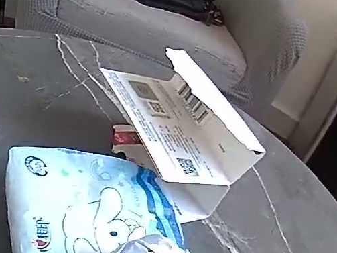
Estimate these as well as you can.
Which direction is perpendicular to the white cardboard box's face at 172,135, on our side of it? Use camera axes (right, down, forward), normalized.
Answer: x=0.51, y=-0.70, z=-0.50
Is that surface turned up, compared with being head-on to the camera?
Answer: yep
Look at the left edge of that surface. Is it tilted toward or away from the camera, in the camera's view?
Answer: toward
